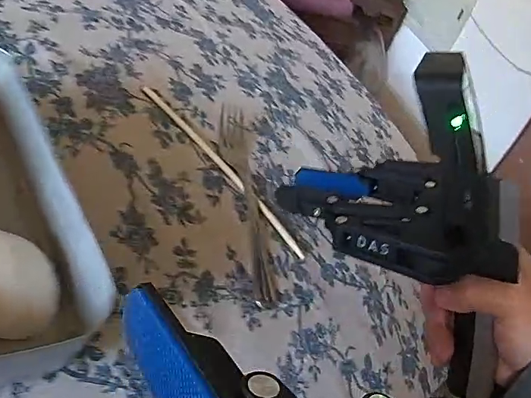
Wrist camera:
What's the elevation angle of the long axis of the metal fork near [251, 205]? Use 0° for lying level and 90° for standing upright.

0°

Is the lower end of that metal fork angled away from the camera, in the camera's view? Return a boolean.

false

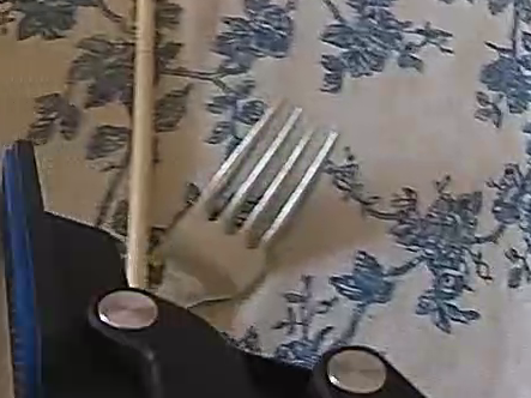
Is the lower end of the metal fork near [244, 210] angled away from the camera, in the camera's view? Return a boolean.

false

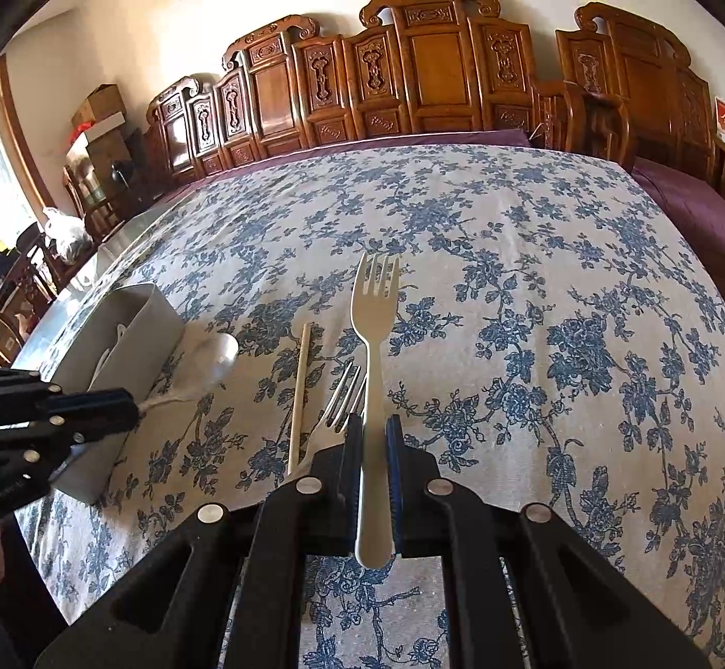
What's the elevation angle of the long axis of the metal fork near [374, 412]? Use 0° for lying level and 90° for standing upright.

1°

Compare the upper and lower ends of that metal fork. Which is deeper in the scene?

upper

